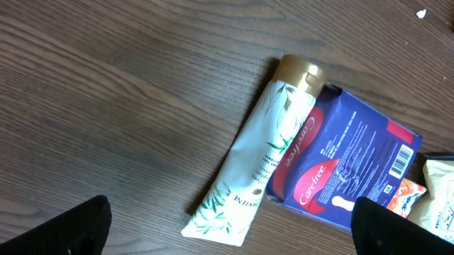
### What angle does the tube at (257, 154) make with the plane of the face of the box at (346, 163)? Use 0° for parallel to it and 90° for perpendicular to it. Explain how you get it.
Ends: lower (205, 250); upper (307, 60)
Axis, upper to lower (right, down, forward): x=-0.44, y=0.88, z=0.19
Other normal: x=0.17, y=0.19, z=-0.97
Result: 5°

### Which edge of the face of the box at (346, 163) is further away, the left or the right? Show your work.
Normal (right, down, forward): x=0.17, y=0.19, z=-0.97
Result: Right

